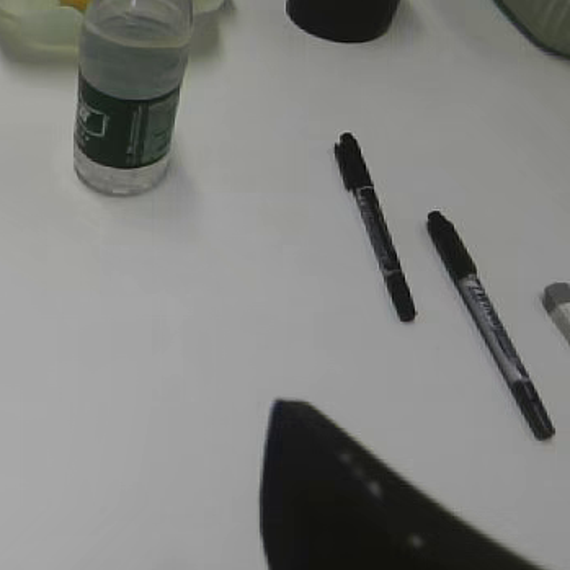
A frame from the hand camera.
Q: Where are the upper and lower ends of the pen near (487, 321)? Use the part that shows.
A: (432, 213) and (547, 437)
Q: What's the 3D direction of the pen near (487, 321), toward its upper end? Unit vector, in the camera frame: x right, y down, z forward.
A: x=-0.24, y=-0.79, z=0.56
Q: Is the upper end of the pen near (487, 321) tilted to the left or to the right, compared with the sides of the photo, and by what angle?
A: To the left by 27°.
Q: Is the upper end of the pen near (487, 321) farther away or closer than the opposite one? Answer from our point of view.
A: Farther away.
